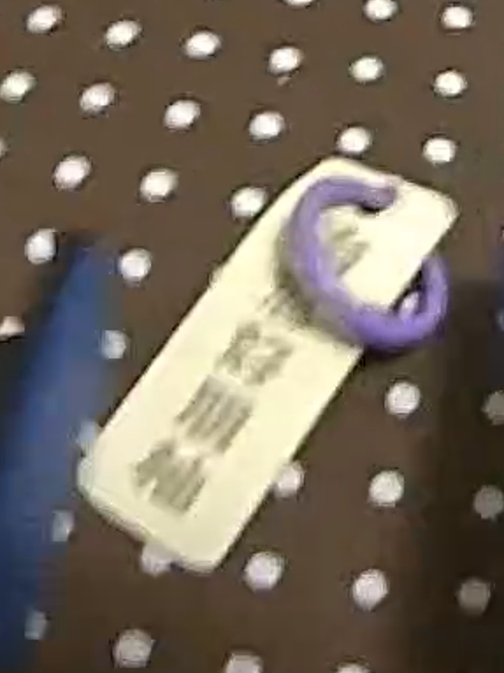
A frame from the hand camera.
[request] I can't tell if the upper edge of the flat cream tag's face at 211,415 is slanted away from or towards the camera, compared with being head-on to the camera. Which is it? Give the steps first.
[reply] Normal (right, down, forward): x=0.01, y=-0.36, z=-0.93
Result: Away from the camera
